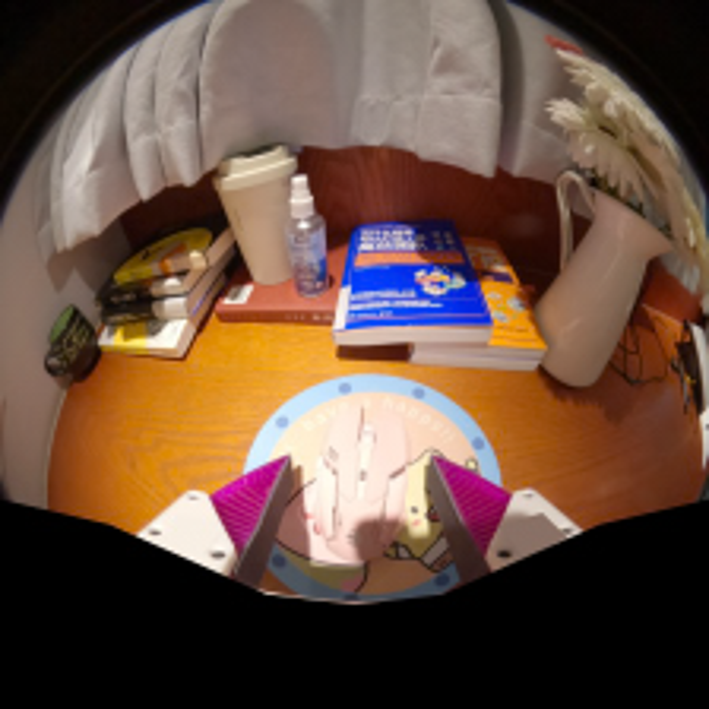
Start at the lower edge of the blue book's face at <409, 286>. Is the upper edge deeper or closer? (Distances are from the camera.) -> Deeper.
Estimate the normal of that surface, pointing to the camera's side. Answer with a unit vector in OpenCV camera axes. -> x=-0.15, y=-0.61, z=-0.78
